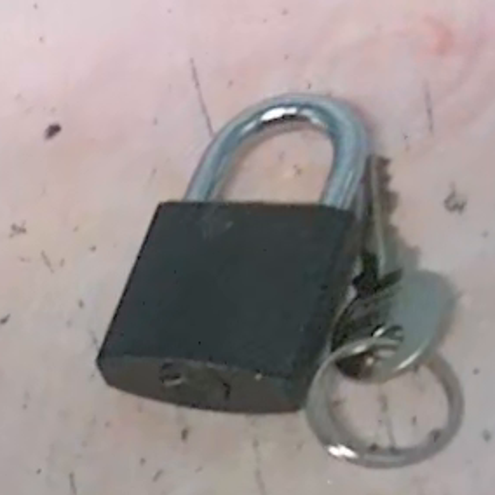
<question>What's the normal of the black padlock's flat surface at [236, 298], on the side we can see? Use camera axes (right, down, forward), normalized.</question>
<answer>(-0.23, -0.59, -0.77)</answer>
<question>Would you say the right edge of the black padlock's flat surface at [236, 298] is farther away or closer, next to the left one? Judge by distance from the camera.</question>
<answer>closer</answer>
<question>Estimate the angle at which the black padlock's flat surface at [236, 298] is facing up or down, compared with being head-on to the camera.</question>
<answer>36 deg up</answer>
